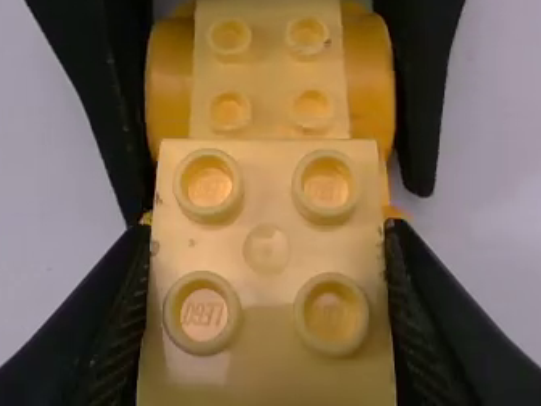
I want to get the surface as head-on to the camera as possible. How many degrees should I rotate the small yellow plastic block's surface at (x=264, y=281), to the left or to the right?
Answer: turn it to the right by 2°
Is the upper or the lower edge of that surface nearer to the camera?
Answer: the lower edge
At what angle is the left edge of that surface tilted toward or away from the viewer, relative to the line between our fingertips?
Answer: away from the viewer by 2°
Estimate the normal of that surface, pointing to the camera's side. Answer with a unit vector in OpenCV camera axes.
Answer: x=-0.03, y=-0.27, z=-0.96
